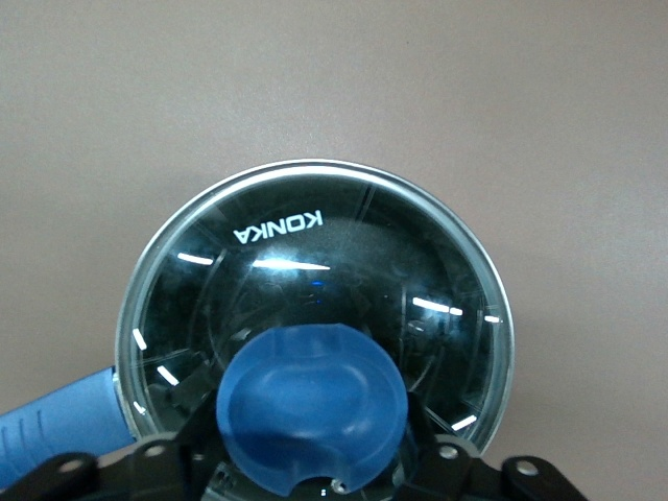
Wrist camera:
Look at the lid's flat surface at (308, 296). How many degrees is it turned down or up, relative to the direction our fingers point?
down by 1°
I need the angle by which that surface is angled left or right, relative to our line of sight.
left by 3°
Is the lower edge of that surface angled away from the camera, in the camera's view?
yes
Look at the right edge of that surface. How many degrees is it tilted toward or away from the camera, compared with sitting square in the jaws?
away from the camera by 1°
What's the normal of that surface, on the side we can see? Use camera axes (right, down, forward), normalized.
(0.01, 0.10, -1.00)
